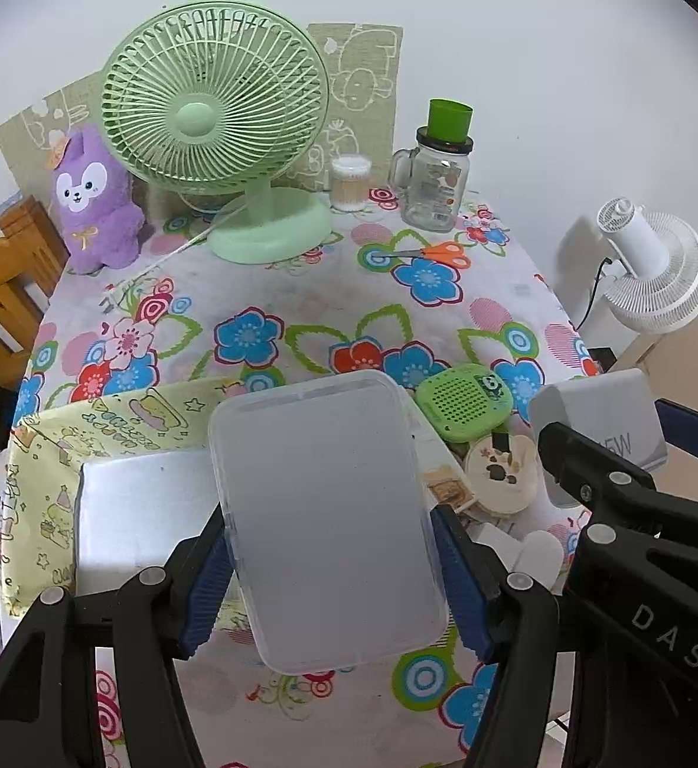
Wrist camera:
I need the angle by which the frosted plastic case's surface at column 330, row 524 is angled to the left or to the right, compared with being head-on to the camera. 0°.
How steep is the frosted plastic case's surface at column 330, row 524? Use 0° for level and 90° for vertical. 15°.
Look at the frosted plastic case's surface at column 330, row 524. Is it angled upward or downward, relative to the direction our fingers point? Upward.
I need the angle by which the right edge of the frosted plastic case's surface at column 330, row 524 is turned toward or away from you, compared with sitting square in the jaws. Toward me by 1°.
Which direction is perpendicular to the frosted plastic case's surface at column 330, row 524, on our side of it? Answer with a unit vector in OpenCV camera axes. x=0.05, y=-0.27, z=-0.96
